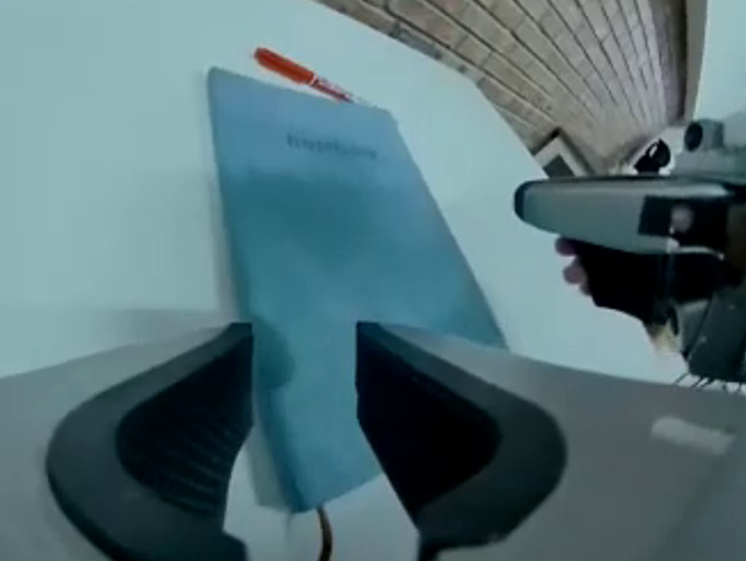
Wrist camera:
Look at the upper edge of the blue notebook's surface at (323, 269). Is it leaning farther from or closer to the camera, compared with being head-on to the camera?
farther
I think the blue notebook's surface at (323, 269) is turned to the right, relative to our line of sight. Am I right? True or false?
true
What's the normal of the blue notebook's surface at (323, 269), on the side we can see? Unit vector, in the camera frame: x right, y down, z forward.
(0.60, -0.38, -0.70)
